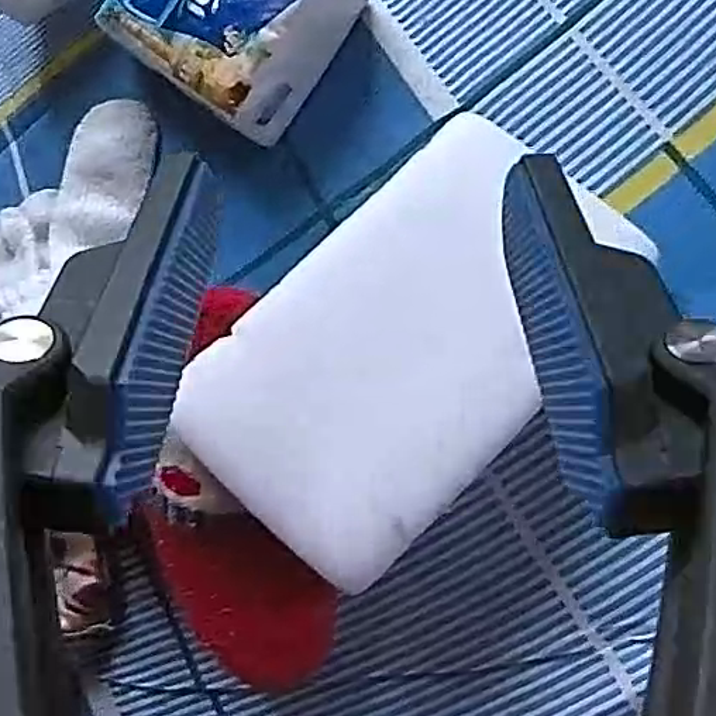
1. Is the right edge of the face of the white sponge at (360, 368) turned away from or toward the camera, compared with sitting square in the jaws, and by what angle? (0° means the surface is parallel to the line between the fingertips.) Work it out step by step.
Normal (right, down, forward): [0.00, -0.20, -0.98]
Line between the fingertips: [1.00, 0.00, 0.01]
Result: 0 degrees
